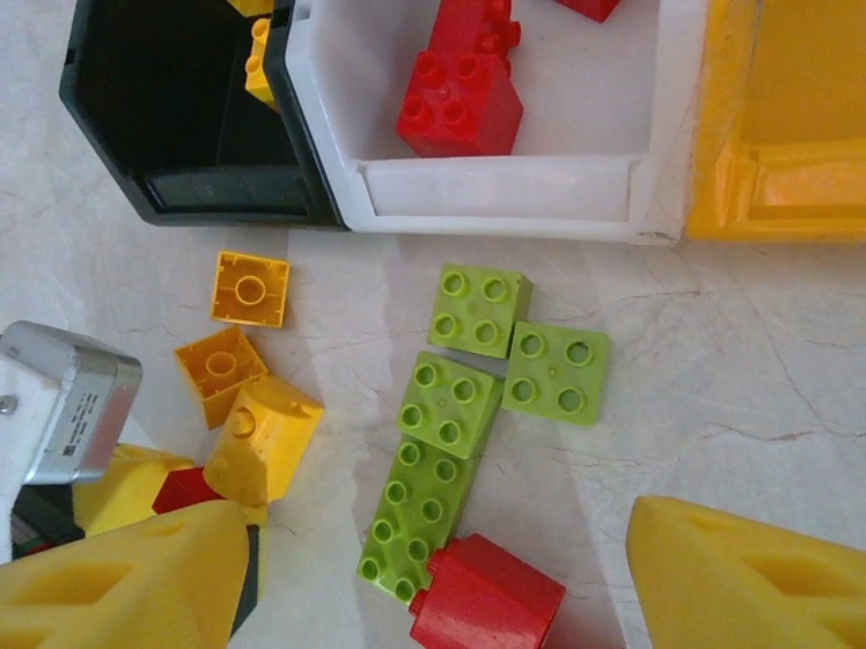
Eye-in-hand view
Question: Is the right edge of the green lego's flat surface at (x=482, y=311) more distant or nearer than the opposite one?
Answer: Nearer

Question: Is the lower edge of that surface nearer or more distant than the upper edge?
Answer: Nearer

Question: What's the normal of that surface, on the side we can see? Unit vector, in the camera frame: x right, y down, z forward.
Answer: (-0.40, -0.16, -0.90)

